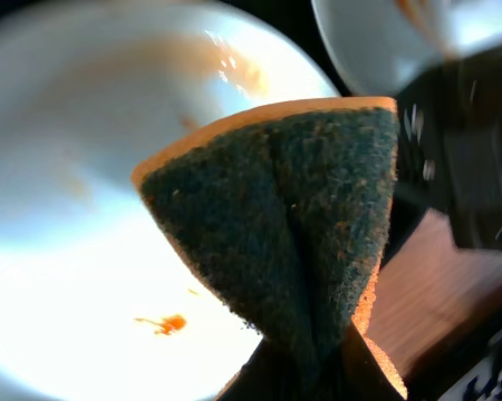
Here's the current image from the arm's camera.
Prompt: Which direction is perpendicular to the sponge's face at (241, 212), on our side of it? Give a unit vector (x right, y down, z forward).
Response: x=-0.03, y=0.01, z=-1.00

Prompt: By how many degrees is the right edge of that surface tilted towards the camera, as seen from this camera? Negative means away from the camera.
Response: 3

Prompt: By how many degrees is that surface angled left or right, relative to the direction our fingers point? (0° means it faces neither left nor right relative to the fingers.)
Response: 8 deg right

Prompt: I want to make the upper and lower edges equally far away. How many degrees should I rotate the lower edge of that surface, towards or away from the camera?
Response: turn it 2 deg towards the camera

